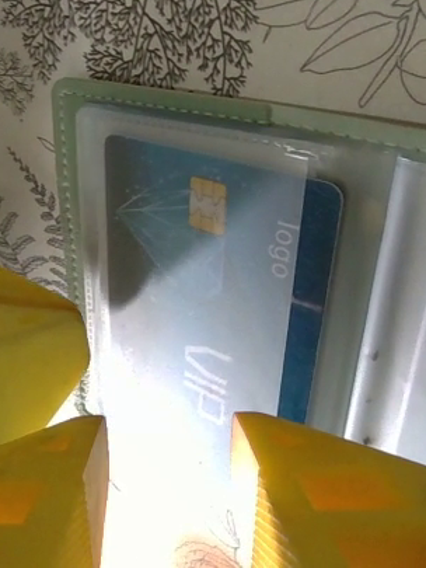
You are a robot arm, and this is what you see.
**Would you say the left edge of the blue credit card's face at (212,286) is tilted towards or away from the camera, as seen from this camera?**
Away from the camera

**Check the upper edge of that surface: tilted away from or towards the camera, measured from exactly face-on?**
Towards the camera

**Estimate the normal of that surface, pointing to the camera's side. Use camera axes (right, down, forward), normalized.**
[-0.59, 0.38, -0.71]

